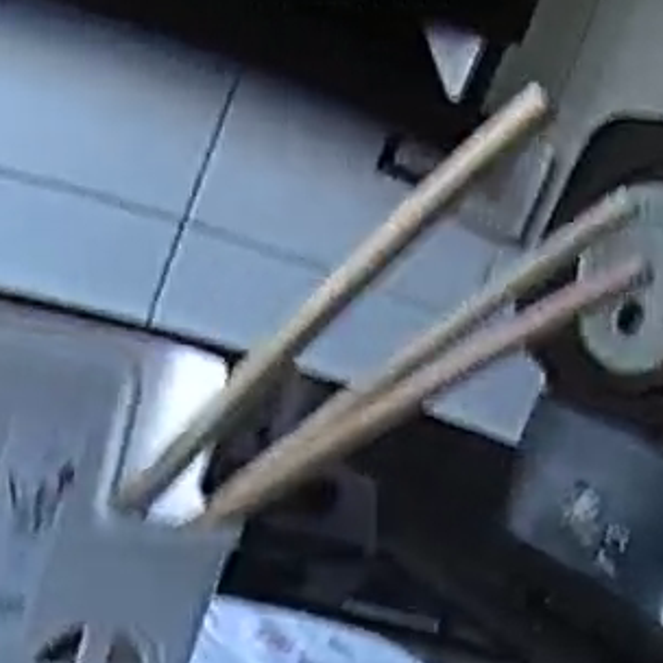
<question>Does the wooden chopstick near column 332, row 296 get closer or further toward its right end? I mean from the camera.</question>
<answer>Closer.</answer>
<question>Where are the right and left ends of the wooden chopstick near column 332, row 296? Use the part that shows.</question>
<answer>column 546, row 94 and column 126, row 513</answer>
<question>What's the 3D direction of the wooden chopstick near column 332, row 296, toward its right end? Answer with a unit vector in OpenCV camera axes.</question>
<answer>(0.67, -0.72, -0.20)</answer>
